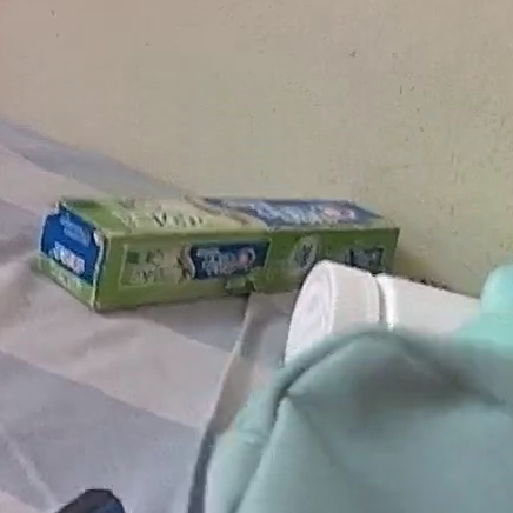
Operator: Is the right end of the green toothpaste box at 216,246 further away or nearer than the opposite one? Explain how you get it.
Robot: Ends: right 398,227; left 36,267
Axis, left to right (right, down, forward): [0.67, -0.08, 0.74]
Result: Further away
